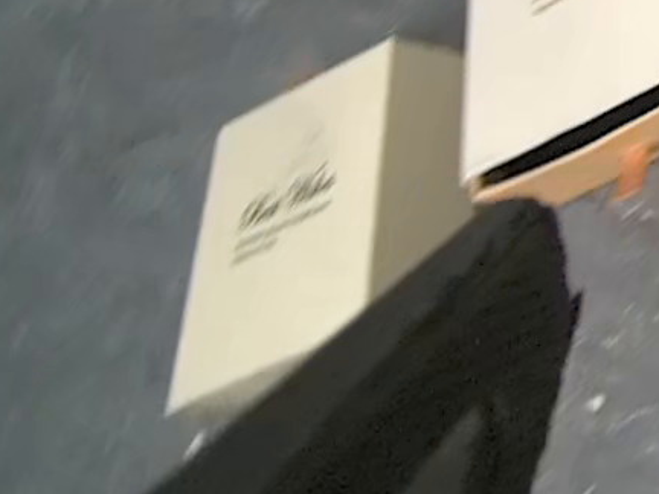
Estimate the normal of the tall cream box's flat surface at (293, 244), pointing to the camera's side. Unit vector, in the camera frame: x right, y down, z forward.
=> [-0.82, -0.17, -0.55]
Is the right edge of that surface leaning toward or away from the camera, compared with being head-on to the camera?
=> Toward.
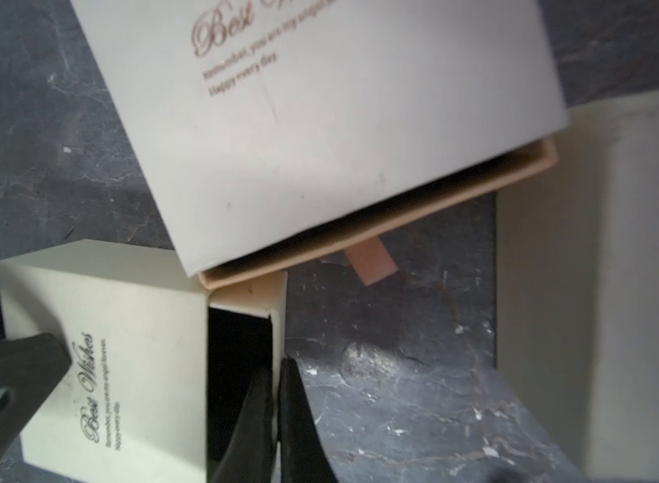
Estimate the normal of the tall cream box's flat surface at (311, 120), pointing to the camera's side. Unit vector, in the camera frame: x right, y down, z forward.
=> [0.00, 0.21, -0.98]
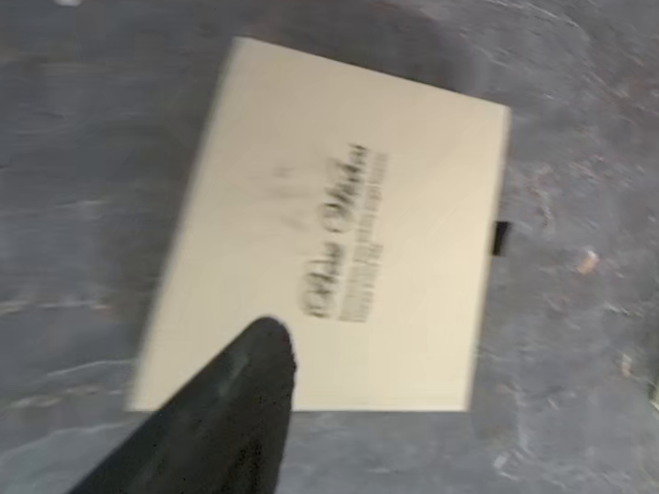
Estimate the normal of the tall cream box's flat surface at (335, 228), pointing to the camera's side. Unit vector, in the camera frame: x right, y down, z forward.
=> [0.23, 0.08, -0.97]
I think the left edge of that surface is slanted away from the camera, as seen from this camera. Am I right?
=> No.
